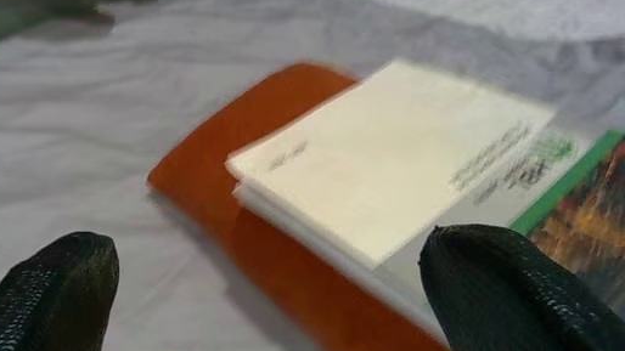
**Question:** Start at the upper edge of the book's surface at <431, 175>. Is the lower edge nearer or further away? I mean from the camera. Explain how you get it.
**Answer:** Normal (right, down, forward): x=-0.07, y=-0.77, z=-0.63
Result: Nearer.

